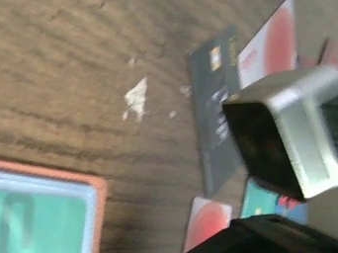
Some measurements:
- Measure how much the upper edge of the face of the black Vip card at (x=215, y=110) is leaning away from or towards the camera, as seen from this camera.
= 0°
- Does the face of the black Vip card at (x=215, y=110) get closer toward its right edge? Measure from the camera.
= No
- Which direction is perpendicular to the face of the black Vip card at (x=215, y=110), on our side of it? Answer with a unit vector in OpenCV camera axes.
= (0.86, 0.00, -0.51)
